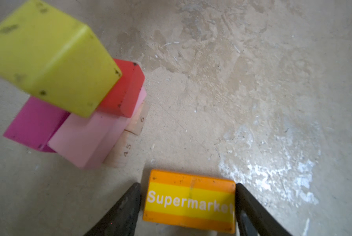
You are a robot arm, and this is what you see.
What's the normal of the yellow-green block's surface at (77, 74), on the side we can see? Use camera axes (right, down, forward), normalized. [0.85, 0.49, -0.19]
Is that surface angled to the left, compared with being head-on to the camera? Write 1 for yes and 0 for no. 0
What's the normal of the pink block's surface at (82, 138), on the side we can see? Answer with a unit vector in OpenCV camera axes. [-0.08, -0.28, -0.96]
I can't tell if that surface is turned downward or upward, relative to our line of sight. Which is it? upward
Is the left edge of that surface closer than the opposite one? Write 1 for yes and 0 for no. 0
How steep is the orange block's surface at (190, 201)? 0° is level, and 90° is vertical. 2 degrees
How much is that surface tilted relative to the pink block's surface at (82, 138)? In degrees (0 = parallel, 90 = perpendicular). 2 degrees
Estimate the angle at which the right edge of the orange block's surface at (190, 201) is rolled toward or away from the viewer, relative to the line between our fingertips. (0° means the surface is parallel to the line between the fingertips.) toward the viewer by 2 degrees
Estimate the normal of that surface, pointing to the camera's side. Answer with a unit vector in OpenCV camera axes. [-0.11, -0.26, -0.96]
